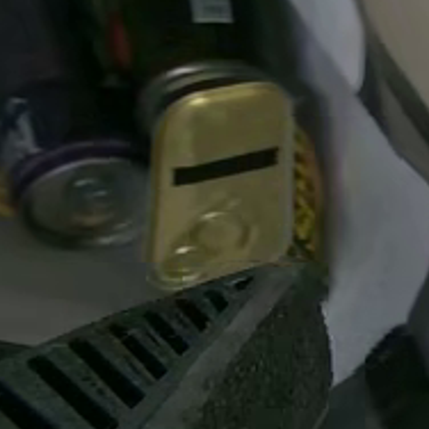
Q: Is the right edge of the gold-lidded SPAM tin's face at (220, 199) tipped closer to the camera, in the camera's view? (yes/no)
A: yes
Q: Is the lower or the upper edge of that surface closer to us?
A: lower
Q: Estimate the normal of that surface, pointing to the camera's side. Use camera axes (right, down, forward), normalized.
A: [-0.37, -0.55, -0.74]
